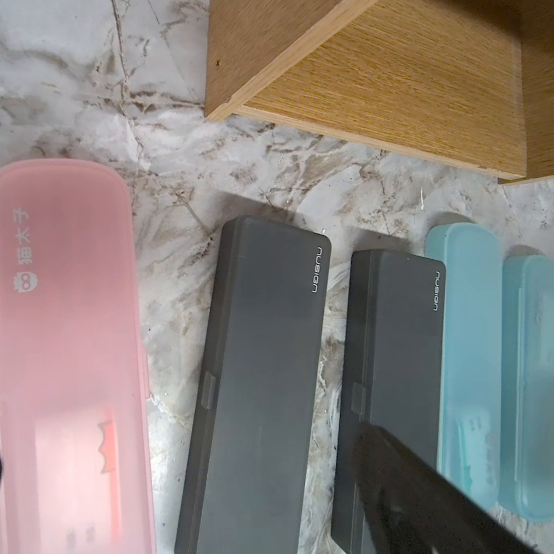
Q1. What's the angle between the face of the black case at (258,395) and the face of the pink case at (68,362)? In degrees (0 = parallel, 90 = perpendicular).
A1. 2 deg

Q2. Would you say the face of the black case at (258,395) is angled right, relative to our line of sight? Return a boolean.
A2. true

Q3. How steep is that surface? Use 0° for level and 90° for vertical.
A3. 1 deg

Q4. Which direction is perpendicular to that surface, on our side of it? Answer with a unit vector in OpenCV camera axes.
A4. x=0.58, y=0.02, z=-0.82

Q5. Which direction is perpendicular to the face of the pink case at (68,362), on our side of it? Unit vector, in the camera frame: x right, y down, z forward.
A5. x=0.61, y=0.03, z=-0.79

